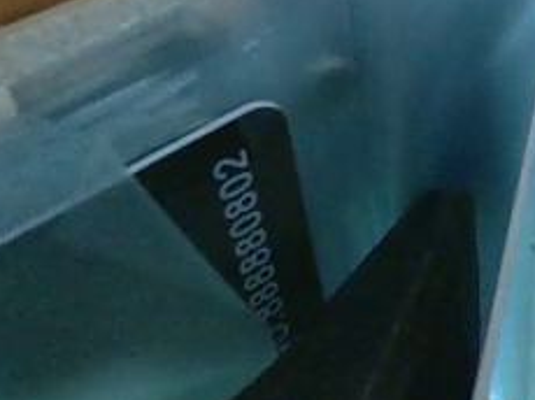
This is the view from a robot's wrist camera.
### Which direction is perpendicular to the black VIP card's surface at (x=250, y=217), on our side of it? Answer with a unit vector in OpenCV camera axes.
(0.42, 0.57, -0.70)

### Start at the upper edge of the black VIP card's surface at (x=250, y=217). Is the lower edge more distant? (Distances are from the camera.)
Yes.

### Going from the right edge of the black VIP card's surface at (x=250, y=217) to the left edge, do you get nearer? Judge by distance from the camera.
Yes.

